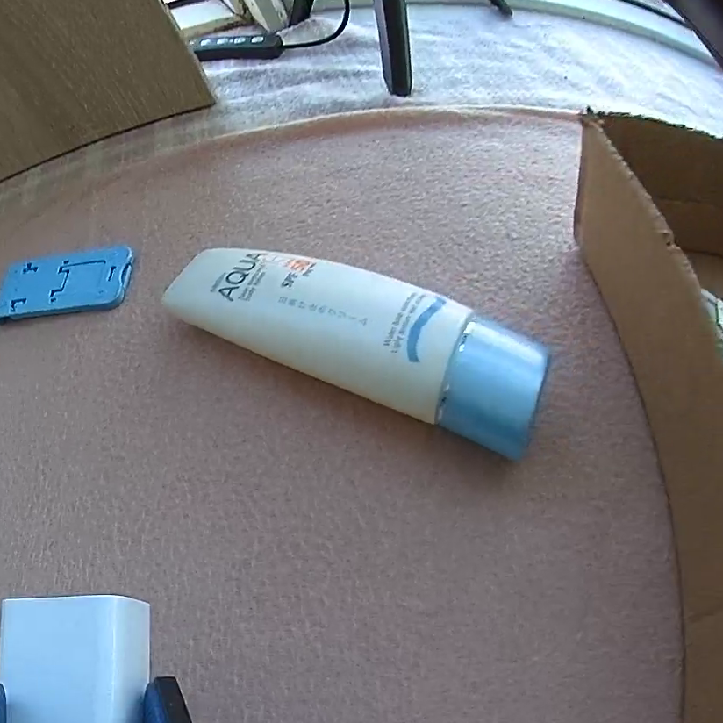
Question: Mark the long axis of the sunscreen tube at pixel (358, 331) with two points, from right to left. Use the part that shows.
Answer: (538, 414) and (168, 274)

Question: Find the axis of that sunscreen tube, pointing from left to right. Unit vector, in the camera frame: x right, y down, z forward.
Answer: x=0.88, y=0.32, z=-0.35

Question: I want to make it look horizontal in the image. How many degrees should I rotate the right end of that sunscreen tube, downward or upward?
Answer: Turn it 21 degrees up

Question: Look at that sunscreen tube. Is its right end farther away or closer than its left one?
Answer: Closer

